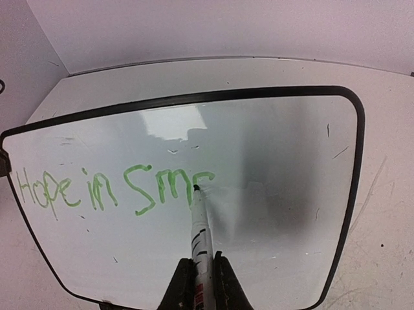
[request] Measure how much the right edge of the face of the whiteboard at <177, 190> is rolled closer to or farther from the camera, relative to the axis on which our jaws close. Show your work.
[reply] Normal (right, down, forward): [-0.11, 0.31, -0.94]
Line between the fingertips: [1.00, -0.01, 0.02]
Result: Closer by 7 degrees.
